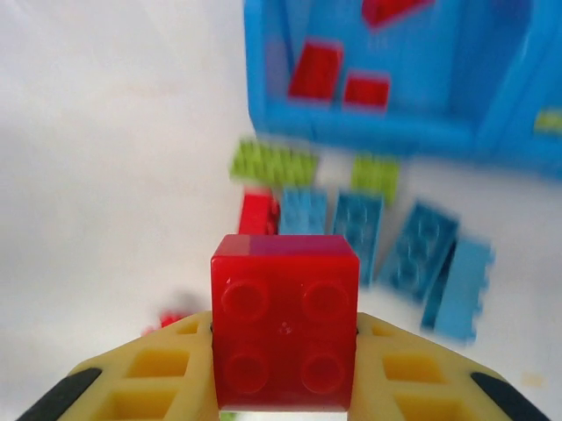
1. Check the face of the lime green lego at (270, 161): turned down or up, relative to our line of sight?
Up
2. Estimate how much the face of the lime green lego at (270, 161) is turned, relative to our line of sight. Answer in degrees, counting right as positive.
-10
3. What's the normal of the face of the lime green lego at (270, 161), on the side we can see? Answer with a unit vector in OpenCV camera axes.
(-0.12, -0.23, -0.96)
